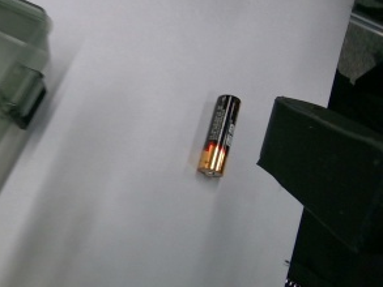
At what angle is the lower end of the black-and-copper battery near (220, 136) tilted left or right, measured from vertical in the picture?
13 degrees left
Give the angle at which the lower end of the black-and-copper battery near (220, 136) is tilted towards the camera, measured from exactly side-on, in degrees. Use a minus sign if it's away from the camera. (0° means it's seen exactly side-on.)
22
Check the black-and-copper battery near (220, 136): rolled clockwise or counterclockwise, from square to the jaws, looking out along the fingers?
clockwise
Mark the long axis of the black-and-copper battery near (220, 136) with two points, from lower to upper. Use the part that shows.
(210, 176) and (229, 95)
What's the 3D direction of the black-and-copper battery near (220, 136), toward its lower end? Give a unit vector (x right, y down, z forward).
x=-0.24, y=0.92, z=-0.32
